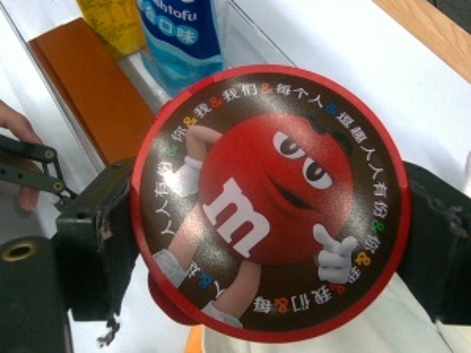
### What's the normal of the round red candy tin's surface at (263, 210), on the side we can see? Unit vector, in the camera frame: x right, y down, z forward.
x=0.00, y=-0.13, z=-0.99

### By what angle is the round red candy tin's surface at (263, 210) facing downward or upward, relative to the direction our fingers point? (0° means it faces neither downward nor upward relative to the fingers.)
up by 28 deg

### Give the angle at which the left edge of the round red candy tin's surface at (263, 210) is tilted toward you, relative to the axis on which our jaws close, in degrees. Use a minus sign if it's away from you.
-2

